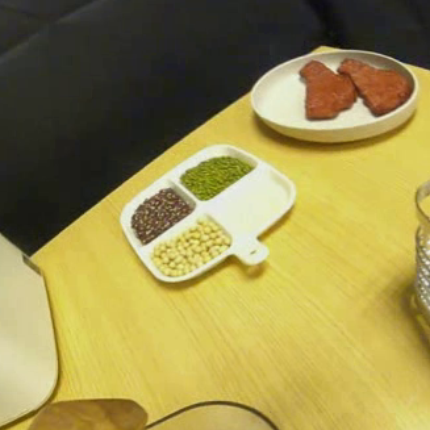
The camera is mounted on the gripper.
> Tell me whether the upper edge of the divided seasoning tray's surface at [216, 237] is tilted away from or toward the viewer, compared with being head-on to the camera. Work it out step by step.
Normal (right, down, forward): [-0.41, -0.68, -0.61]
Result: away
